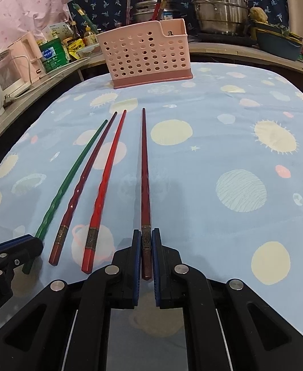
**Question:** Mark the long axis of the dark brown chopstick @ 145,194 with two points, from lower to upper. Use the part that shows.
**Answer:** 147,280 and 143,108

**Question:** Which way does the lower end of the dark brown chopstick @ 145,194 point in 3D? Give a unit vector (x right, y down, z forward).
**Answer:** [0.04, 0.74, -0.67]

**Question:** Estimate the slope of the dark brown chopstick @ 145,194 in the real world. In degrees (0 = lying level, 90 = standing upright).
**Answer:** 4°.

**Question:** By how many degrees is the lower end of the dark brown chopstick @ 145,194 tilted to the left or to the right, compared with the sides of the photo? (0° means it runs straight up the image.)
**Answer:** 1° to the right.

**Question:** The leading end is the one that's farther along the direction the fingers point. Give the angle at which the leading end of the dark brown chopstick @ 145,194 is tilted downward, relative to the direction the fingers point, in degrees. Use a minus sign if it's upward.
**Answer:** -35

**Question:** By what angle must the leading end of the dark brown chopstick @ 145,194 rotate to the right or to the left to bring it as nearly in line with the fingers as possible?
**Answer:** Turn it 2° to the right.

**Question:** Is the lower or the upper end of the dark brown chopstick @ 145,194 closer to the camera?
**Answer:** The lower end.

